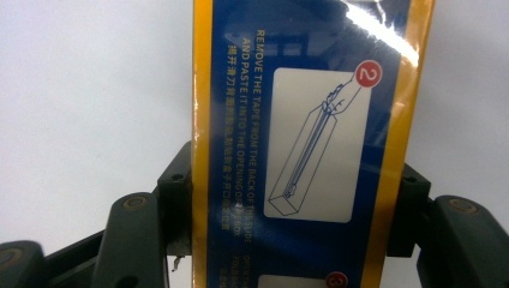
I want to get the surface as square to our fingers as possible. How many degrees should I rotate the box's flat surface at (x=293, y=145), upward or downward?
turn it downward by 6 deg
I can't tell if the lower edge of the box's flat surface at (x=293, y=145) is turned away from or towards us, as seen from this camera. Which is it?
away from us
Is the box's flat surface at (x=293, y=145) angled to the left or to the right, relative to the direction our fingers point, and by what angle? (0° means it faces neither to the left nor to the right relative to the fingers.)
to the left by 4 deg
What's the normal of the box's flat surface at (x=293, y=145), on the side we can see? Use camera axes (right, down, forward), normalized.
[-0.07, 0.21, -0.98]
